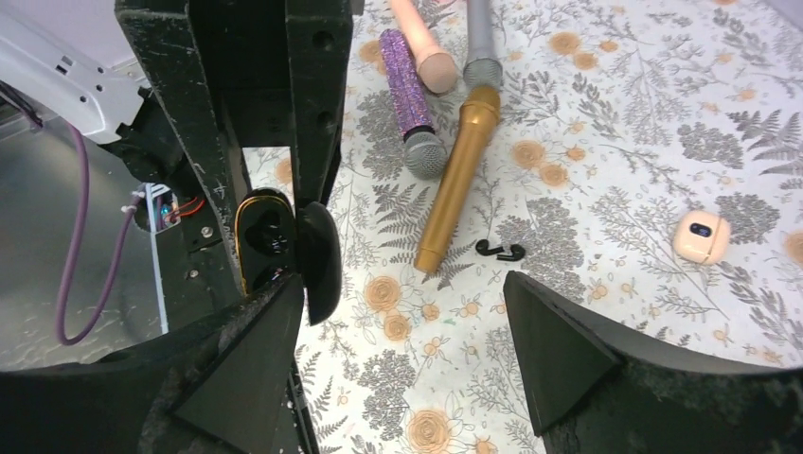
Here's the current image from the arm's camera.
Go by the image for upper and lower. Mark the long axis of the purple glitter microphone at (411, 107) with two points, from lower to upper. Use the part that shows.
(431, 179) and (389, 29)
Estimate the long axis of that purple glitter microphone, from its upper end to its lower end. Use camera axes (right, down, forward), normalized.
x=0.19, y=0.86, z=-0.48
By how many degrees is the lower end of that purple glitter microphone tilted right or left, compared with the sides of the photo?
16° right
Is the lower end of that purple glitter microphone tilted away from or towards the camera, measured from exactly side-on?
towards the camera
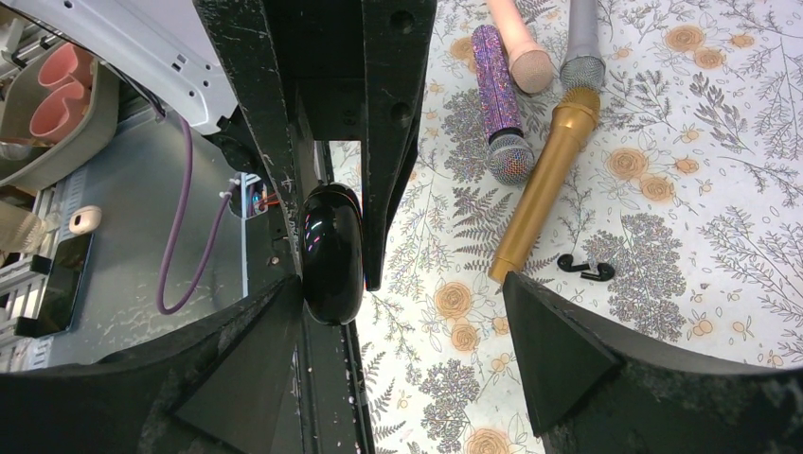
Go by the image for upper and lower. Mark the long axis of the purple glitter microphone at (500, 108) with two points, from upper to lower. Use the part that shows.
(483, 25) and (514, 185)
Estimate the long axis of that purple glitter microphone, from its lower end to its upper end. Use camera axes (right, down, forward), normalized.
x=-0.02, y=-0.87, z=0.49
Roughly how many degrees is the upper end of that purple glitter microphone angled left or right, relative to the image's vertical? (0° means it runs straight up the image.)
11° left
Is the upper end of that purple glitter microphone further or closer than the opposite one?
further
